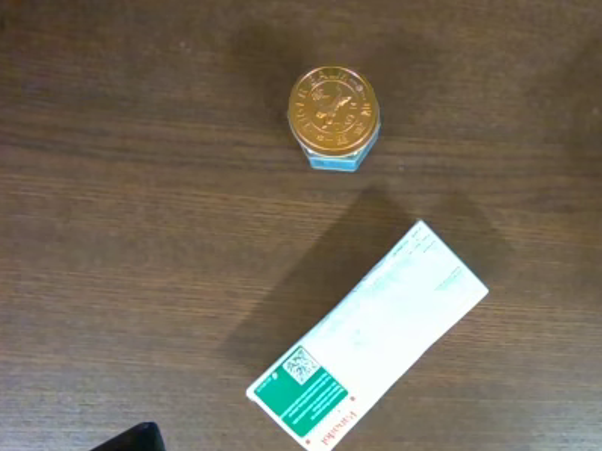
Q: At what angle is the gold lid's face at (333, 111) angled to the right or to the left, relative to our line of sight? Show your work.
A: Normal (right, down, forward): x=-0.12, y=-0.01, z=-0.99
Result: left by 3°
